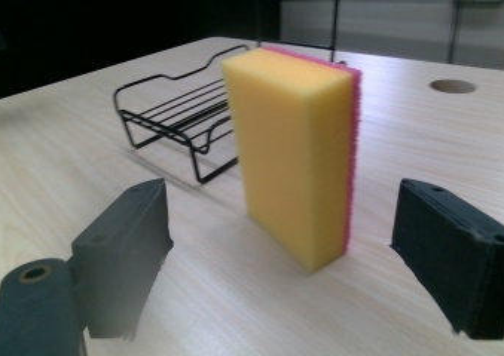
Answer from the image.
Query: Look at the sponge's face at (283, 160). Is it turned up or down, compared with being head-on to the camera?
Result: Down.
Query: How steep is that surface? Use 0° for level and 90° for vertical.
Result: 88 deg.
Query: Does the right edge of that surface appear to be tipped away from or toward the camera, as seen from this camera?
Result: Toward the camera.
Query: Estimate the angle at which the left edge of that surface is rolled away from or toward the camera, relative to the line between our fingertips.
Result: Away from the camera by 56 deg.
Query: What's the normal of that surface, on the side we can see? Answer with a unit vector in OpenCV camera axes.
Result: (-0.83, 0.41, -0.38)
